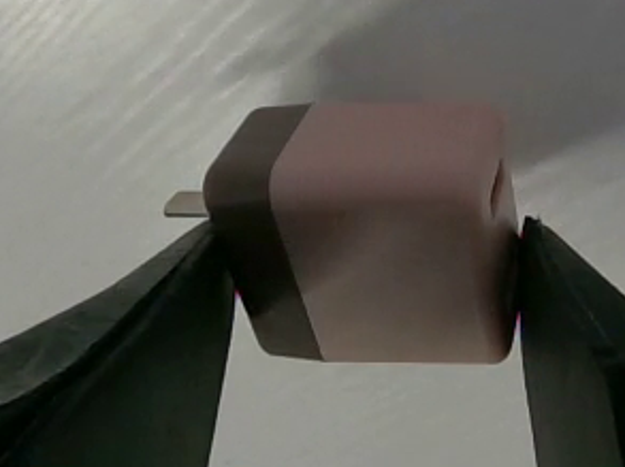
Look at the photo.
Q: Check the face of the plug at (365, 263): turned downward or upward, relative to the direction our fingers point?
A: upward
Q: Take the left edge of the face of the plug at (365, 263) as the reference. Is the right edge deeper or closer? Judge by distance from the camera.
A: closer
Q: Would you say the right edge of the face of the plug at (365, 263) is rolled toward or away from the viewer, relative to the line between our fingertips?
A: toward the viewer
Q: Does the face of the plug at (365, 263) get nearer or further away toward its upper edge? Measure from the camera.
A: nearer
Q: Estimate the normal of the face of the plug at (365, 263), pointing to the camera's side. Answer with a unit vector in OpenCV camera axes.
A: x=-0.24, y=0.65, z=-0.72
